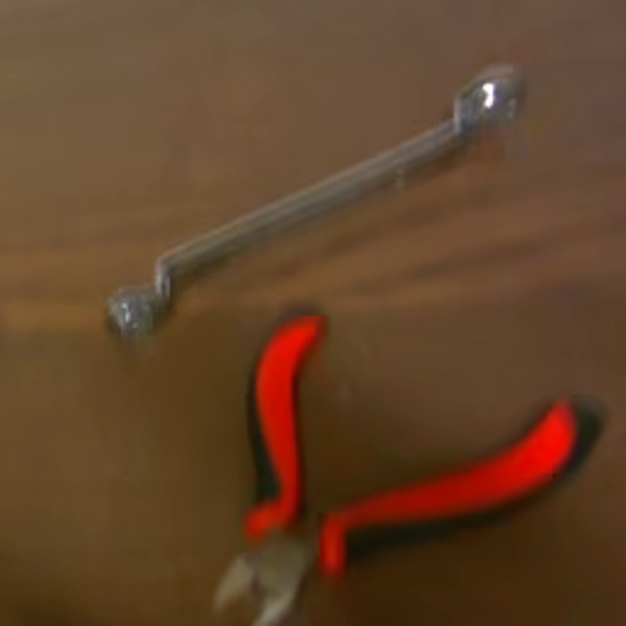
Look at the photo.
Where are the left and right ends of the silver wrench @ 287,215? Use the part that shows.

101,307 and 532,94

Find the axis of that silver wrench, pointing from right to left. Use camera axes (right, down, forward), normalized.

[-0.76, 0.41, -0.50]

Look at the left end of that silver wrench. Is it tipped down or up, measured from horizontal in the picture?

Down.

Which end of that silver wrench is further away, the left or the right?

The right end.

